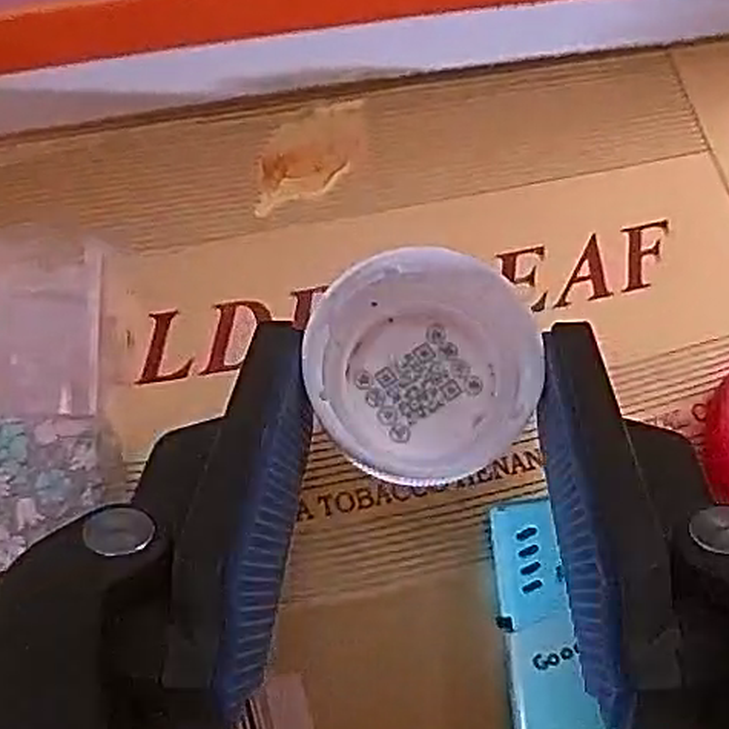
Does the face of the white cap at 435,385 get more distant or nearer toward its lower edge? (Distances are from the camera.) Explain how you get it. Normal (right, down, forward): x=-0.06, y=-0.33, z=-0.94
Result: Nearer
